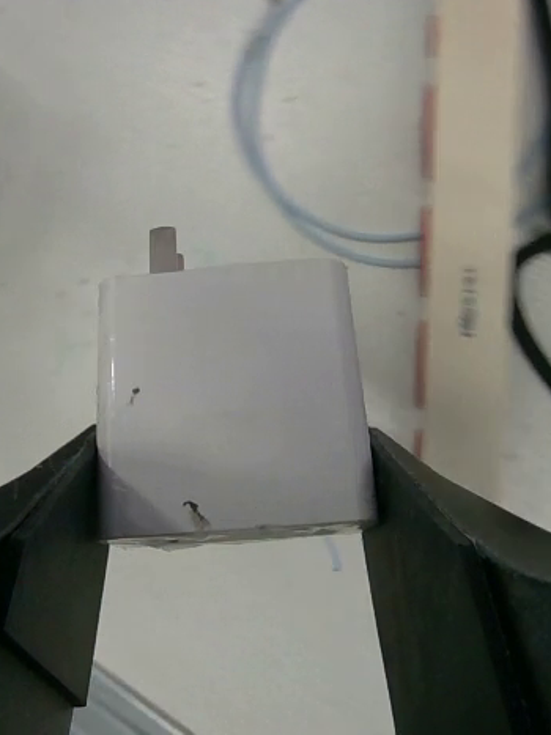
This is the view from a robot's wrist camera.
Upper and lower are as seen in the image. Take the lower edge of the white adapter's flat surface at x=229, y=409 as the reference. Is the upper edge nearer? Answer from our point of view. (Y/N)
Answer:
N
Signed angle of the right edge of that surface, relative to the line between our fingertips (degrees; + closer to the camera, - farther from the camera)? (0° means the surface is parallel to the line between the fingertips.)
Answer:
4
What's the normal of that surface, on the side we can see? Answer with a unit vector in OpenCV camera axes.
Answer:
[-0.02, -0.26, -0.97]
